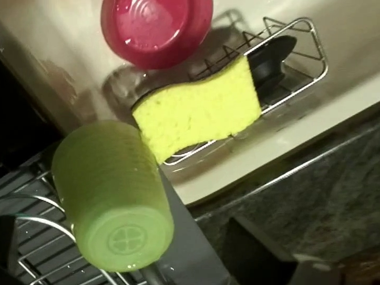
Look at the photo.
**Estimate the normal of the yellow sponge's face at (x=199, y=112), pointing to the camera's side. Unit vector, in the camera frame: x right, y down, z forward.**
x=0.32, y=0.42, z=-0.85

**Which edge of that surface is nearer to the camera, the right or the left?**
left

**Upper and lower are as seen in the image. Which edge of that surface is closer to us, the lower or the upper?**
upper

